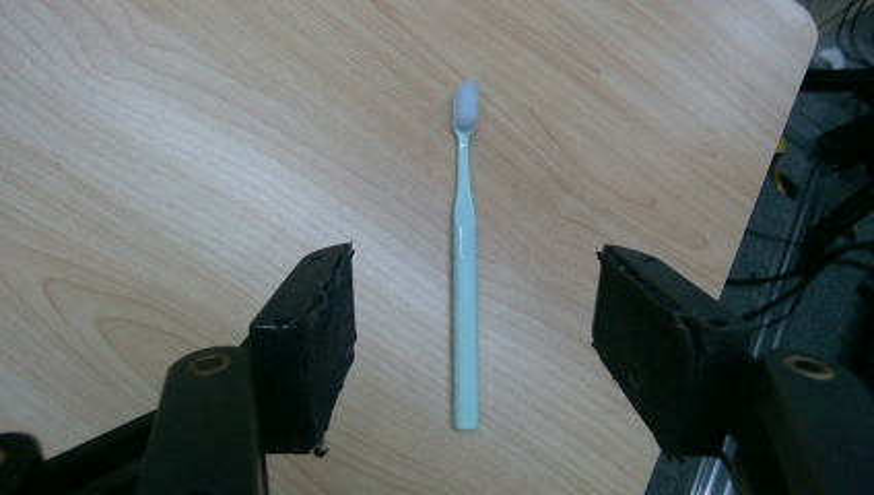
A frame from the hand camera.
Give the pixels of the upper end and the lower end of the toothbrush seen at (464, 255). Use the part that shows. (463, 81) and (466, 430)
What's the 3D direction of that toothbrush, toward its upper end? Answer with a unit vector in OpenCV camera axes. [0.01, -0.97, 0.25]
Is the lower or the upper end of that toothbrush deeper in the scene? upper
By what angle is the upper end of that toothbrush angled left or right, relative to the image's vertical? left by 1 degree
